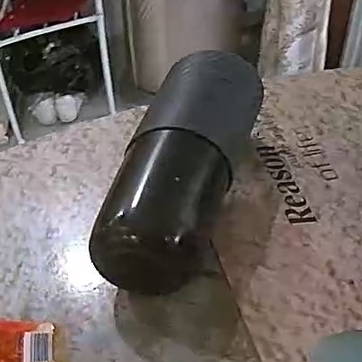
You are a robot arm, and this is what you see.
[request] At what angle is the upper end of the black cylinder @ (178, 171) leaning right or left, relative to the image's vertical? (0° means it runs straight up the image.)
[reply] 25° right
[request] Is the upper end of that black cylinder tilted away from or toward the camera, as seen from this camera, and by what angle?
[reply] 37° away
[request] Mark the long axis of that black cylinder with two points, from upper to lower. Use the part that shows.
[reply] (237, 56) and (128, 291)
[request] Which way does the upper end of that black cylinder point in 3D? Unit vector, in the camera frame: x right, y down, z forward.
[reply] [0.32, -0.76, 0.56]
